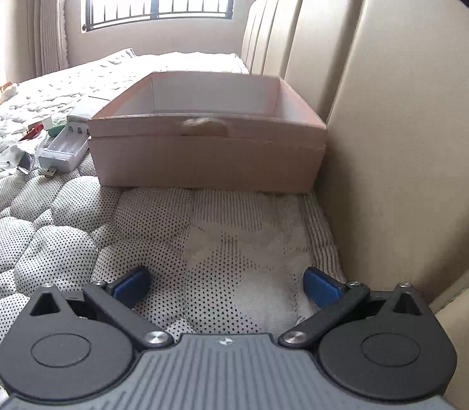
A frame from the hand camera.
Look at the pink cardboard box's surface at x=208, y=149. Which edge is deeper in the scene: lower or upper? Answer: the lower edge
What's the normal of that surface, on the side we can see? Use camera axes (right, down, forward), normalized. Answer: (0.03, 0.67, -0.74)
